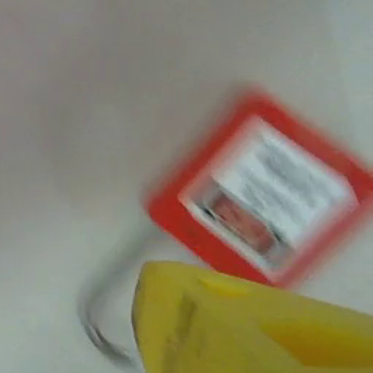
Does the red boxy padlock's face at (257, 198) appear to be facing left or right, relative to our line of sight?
right
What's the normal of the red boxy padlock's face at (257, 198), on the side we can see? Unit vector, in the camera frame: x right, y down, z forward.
(0.10, 0.17, -0.98)
